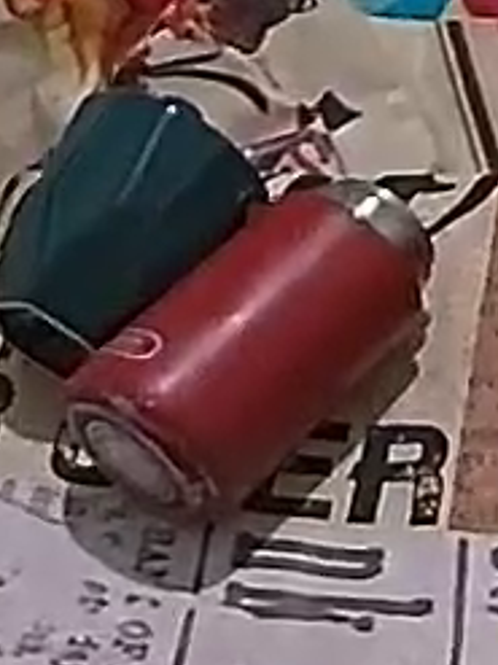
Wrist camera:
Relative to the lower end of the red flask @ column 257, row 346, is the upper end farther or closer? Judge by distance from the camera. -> Farther.
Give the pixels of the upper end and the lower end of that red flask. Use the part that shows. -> column 399, row 200 and column 113, row 486
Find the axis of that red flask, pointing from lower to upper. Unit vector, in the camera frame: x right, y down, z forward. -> (0.62, -0.66, 0.43)
